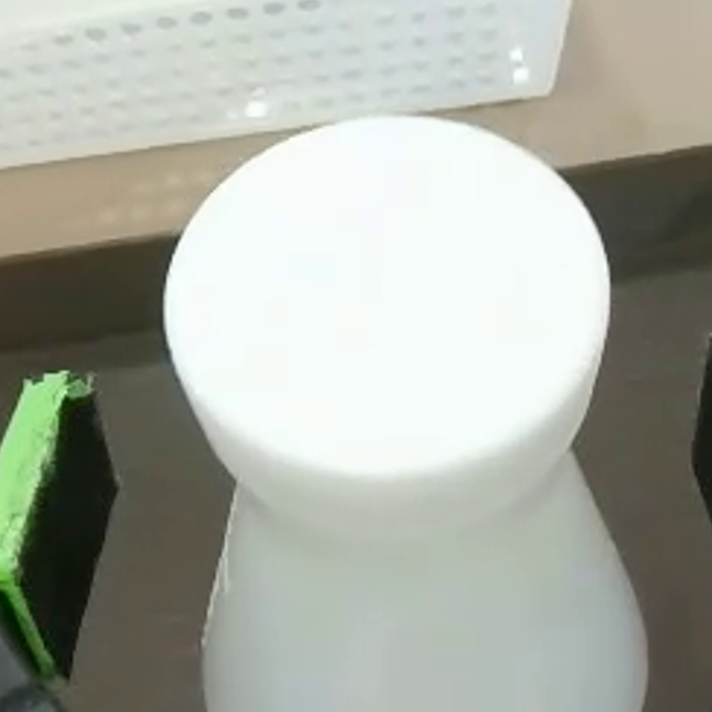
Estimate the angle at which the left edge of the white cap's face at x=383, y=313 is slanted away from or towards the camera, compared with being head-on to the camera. 5° away
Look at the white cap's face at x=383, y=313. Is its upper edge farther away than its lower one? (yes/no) yes
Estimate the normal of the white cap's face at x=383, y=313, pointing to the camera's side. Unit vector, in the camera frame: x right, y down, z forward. x=-0.09, y=-0.48, z=-0.87
